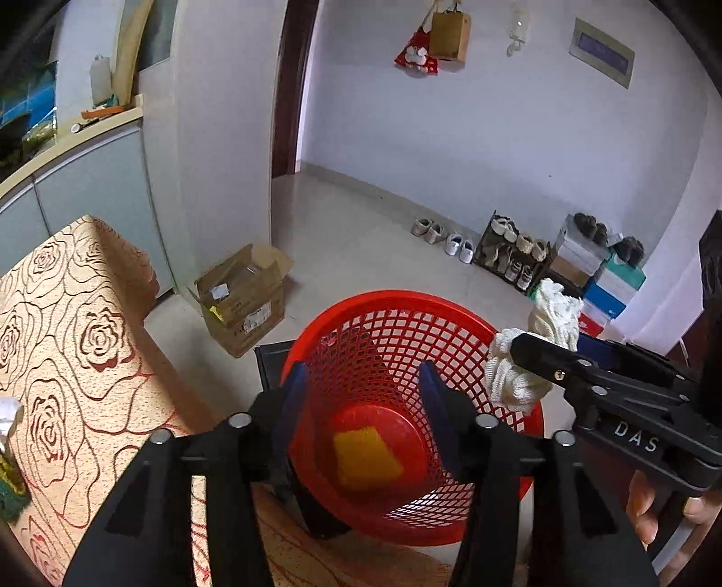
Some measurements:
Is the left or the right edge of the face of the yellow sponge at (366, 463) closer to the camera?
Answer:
Left.
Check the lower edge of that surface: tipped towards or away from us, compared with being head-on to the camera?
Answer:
Towards.
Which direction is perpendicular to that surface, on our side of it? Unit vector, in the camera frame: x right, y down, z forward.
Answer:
(0.23, -0.79, -0.57)
